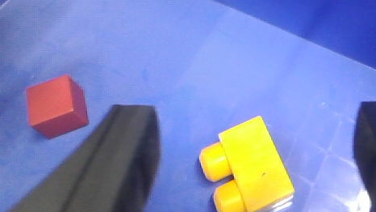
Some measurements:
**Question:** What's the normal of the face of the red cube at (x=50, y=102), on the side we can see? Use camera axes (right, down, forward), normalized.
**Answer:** x=-0.15, y=-0.34, z=-0.93

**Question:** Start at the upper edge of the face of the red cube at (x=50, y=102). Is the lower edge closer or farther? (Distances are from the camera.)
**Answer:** closer

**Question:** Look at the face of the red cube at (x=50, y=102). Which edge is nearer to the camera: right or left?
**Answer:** right

